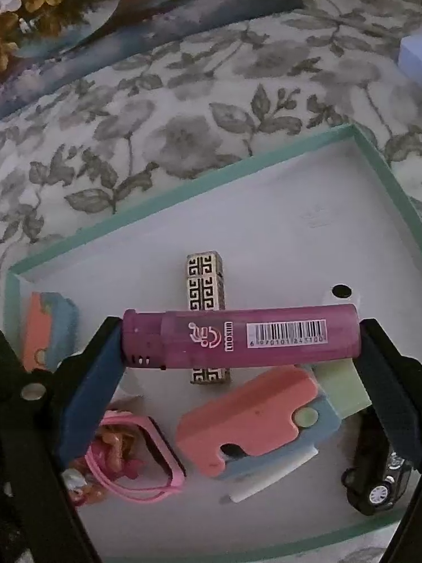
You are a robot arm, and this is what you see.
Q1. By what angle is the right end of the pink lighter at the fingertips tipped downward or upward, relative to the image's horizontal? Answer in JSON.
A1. {"direction": "up", "degrees": 3}

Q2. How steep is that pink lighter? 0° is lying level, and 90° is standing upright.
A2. 16 degrees.

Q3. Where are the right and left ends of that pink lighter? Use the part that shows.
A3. (359, 329) and (122, 340)

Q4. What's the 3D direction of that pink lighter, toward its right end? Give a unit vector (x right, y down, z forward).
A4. x=1.00, y=-0.03, z=-0.02

